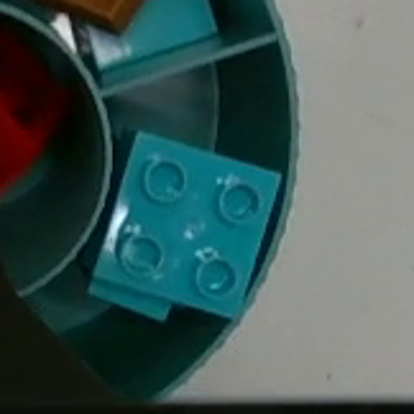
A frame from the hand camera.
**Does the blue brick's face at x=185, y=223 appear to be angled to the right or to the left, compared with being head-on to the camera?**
Right.

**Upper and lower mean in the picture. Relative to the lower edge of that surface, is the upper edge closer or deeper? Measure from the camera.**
Closer.

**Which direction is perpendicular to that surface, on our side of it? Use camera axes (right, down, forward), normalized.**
x=0.24, y=0.15, z=-0.96

